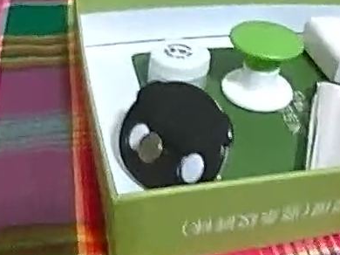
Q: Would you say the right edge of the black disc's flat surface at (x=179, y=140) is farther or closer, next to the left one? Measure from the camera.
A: Closer
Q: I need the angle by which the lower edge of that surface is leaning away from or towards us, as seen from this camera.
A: Towards by 7°
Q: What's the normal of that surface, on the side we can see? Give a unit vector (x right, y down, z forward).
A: [-0.47, -0.13, -0.87]
